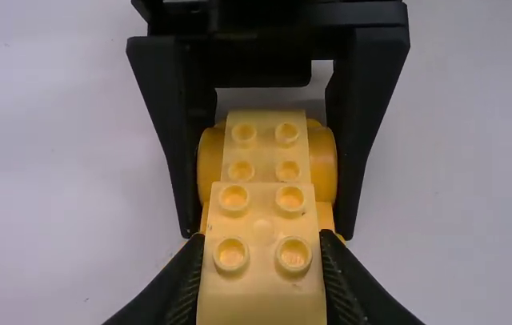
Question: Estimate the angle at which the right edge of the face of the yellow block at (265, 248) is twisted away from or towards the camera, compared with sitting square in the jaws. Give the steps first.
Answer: Normal (right, down, forward): x=-0.02, y=-0.67, z=-0.75
Line between the fingertips: x=1.00, y=0.00, z=-0.03
Result: 0°

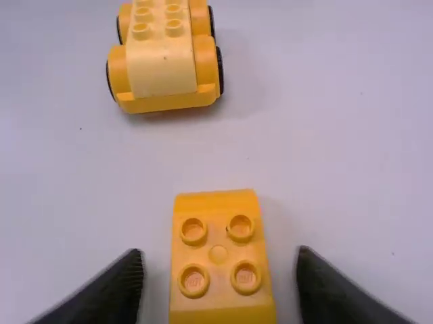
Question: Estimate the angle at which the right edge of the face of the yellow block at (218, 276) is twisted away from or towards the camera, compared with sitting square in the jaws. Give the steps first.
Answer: Normal (right, down, forward): x=-0.05, y=-0.53, z=-0.85
Line between the fingertips: x=1.00, y=-0.01, z=-0.01
Result: 2° towards

